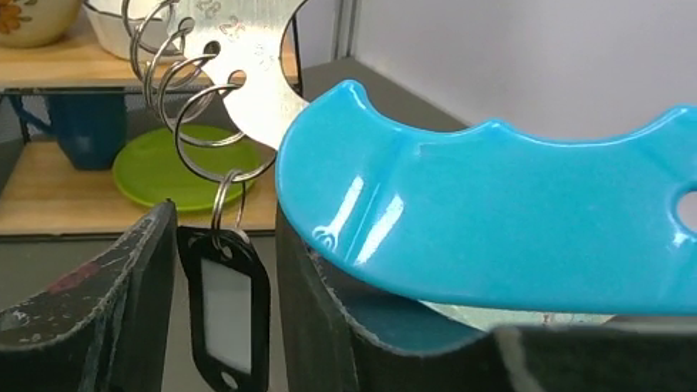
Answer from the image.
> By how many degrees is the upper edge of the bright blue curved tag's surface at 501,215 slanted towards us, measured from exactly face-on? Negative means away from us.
-5
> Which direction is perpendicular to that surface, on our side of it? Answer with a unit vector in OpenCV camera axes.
(-0.30, -0.12, -0.95)
